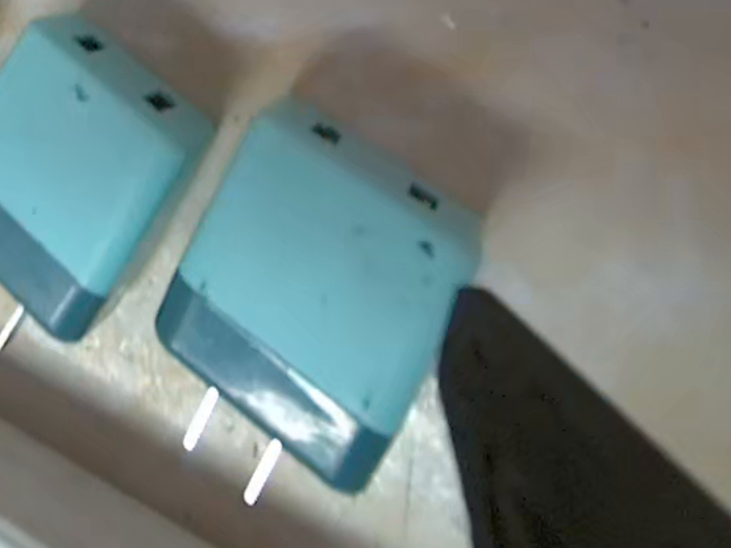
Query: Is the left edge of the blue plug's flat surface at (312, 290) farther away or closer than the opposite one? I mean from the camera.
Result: farther away
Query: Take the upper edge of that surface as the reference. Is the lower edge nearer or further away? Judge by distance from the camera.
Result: further away
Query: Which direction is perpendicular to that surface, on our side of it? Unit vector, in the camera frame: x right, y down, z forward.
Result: x=-0.14, y=0.24, z=-0.96
